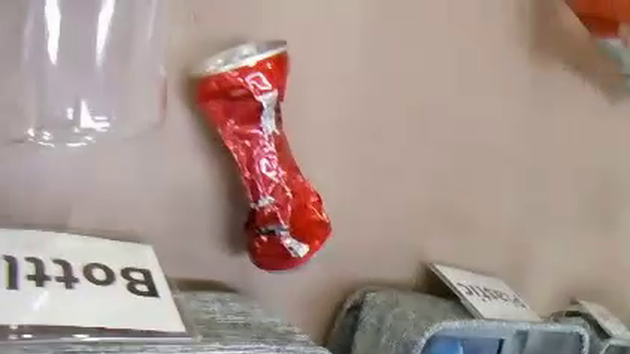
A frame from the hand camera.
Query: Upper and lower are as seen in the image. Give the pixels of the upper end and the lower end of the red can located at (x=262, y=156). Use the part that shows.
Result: (x=228, y=49) and (x=300, y=264)
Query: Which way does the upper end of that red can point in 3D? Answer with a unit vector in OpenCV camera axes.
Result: [-0.28, -0.88, -0.38]
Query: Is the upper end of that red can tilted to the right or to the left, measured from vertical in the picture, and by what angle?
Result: Left by 19°.
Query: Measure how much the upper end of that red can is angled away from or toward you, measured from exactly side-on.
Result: Toward by 19°.
